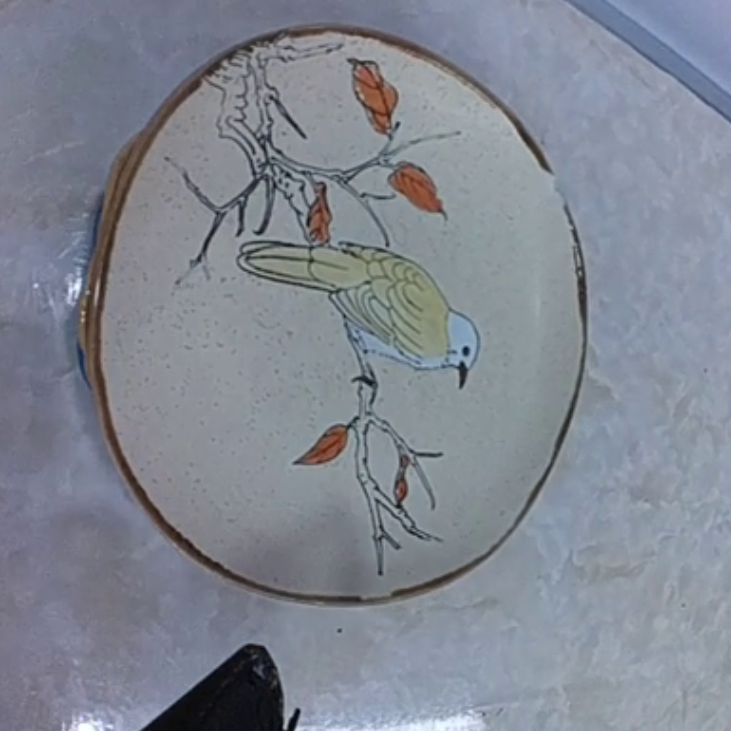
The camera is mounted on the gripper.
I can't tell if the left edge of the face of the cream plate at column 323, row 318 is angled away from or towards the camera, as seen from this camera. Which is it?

towards

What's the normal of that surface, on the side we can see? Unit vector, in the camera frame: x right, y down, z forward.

x=0.54, y=0.02, z=-0.84

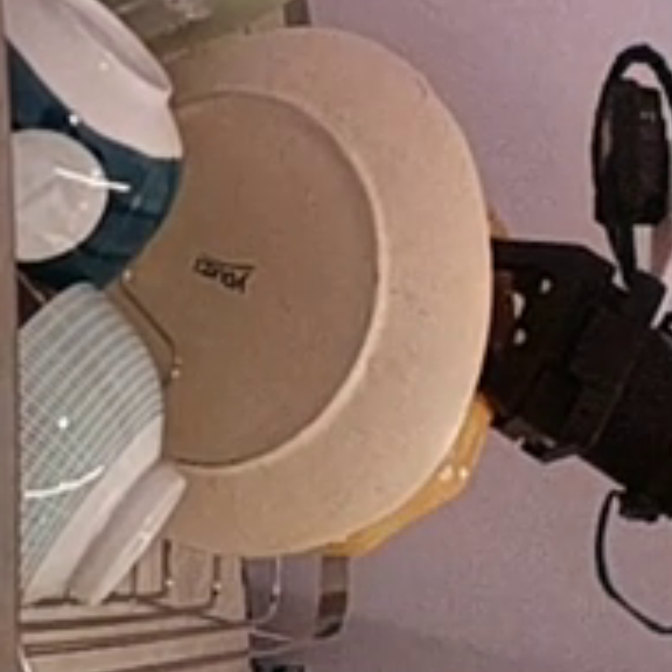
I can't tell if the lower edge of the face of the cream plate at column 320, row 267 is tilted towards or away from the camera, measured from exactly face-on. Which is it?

towards

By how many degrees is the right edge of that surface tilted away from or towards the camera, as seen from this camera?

27 deg towards

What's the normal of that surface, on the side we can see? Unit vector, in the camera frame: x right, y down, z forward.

x=-0.44, y=-0.10, z=-0.89

